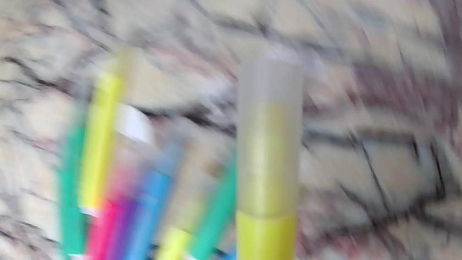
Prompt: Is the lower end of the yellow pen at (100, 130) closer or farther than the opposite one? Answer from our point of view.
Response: Closer.

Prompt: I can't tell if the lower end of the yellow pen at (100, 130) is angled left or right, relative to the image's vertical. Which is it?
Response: Left.

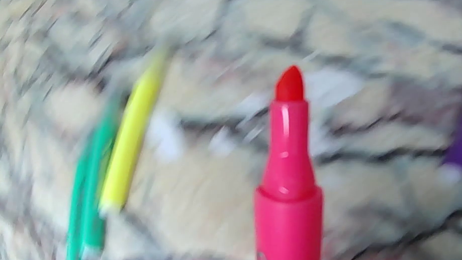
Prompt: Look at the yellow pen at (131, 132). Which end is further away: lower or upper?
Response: Upper.

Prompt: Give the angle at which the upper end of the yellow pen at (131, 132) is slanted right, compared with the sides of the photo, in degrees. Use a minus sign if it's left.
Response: 18

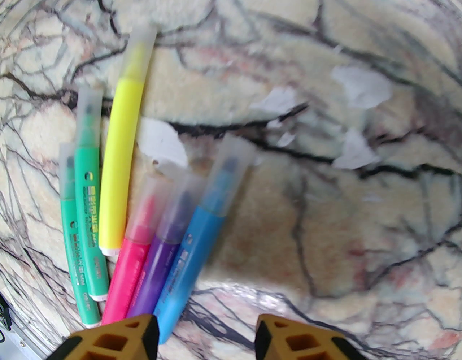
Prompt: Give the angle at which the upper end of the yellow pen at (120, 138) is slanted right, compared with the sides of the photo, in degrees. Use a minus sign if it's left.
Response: 9

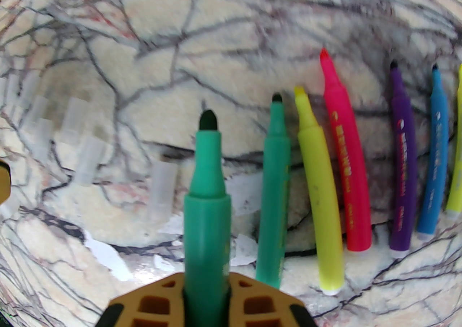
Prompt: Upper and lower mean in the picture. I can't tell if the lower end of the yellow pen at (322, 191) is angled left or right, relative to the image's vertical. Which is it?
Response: Right.

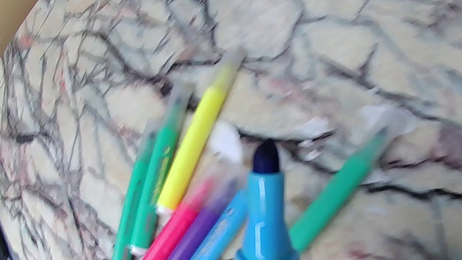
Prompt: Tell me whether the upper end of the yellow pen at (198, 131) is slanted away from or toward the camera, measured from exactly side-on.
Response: Away.

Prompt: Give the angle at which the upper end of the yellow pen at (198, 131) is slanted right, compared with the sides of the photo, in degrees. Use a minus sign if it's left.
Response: 23

